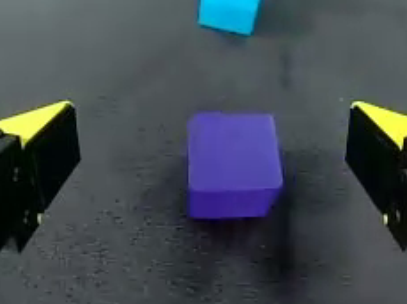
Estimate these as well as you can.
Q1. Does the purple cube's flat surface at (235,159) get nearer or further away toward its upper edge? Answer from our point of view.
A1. further away

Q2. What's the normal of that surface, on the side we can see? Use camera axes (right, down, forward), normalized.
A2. (0.04, -0.46, -0.89)

